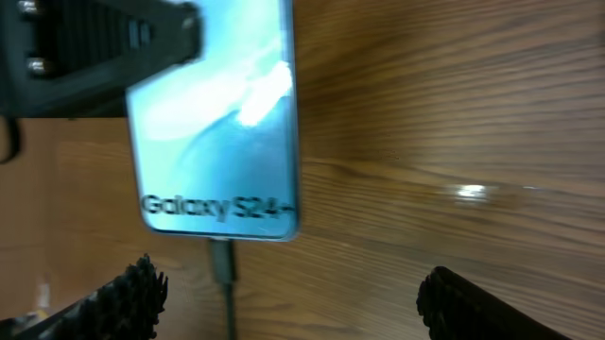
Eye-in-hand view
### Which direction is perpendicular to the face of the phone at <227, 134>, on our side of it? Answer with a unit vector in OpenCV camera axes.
[-0.26, 0.15, -0.95]

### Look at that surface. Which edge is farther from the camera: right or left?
left

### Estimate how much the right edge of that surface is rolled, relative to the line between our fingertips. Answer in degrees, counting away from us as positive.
-15

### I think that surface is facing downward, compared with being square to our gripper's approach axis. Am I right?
no

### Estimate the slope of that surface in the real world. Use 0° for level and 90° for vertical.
19°

